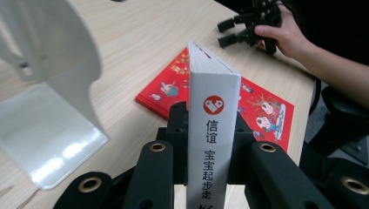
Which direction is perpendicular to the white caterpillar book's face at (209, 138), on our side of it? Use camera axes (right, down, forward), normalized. (-0.02, 0.33, -0.94)
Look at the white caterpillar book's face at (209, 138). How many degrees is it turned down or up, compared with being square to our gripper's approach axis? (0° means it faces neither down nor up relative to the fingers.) down by 2°
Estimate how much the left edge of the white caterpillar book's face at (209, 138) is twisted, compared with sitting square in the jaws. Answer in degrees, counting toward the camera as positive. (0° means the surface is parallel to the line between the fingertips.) -1
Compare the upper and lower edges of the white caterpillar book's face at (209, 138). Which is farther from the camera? the lower edge
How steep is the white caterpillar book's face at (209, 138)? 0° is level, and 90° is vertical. 58°
